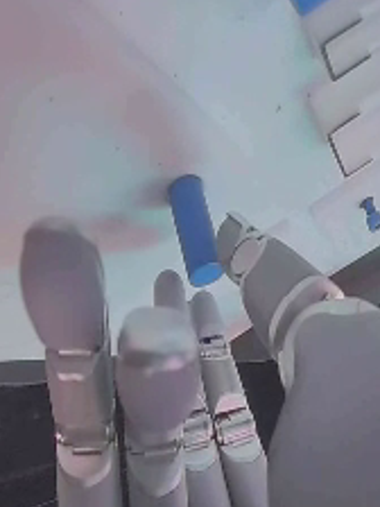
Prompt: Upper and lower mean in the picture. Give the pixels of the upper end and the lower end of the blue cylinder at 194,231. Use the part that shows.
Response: 183,176 and 206,284

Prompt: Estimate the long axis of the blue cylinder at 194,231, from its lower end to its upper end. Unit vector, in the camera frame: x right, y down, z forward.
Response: [-0.22, -0.83, 0.51]

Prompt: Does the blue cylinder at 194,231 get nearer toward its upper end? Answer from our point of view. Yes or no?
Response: No

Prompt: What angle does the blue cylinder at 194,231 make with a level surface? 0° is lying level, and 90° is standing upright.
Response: 86 deg

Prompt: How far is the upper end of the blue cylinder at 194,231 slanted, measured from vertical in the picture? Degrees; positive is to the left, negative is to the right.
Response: 12

